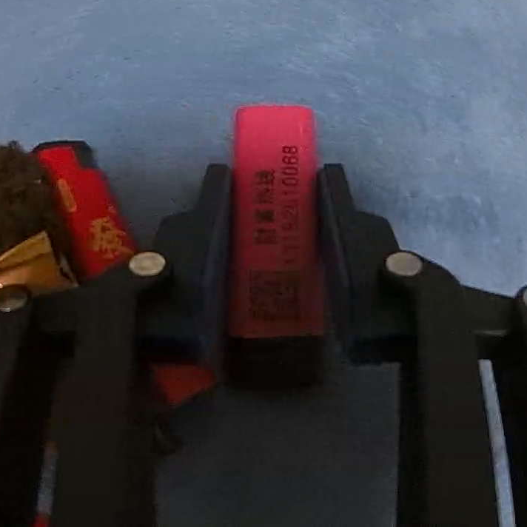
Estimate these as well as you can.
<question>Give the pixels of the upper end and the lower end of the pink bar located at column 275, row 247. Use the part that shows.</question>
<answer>column 274, row 105 and column 276, row 387</answer>
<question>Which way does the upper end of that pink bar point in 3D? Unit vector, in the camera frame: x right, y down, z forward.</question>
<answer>x=0.00, y=-0.98, z=0.22</answer>
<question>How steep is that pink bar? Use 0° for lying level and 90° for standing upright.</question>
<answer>0°</answer>
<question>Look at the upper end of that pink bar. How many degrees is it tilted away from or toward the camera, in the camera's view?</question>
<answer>16° away</answer>
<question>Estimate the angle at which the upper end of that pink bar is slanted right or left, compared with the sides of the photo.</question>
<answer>0°</answer>
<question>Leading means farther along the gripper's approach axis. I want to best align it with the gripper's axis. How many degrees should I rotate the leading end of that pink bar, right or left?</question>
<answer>0°</answer>
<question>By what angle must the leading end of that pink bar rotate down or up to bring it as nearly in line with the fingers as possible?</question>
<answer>Turn it 37° down</answer>
